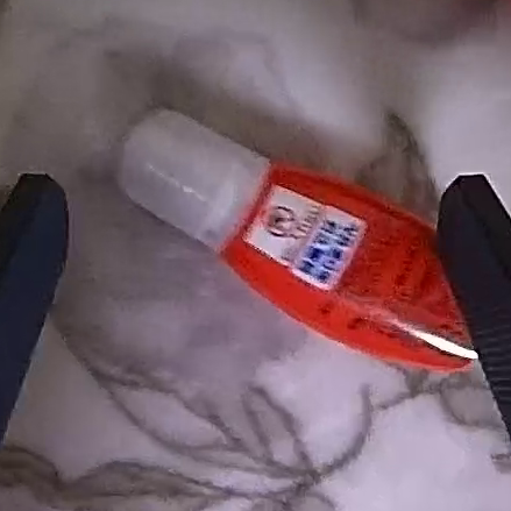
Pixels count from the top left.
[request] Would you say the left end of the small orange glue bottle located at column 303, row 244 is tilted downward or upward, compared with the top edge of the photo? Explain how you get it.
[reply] Ends: left column 132, row 127; right column 478, row 352
Result: up
